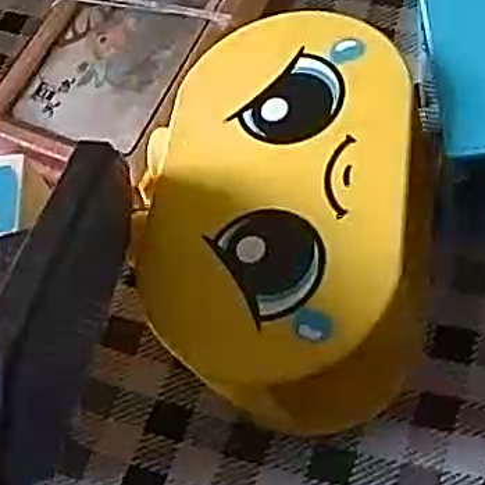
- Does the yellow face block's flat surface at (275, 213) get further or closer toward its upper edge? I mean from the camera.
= Further
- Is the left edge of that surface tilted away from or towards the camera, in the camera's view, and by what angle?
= Away by 11°
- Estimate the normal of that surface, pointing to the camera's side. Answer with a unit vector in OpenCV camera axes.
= x=-0.21, y=-0.40, z=-0.89
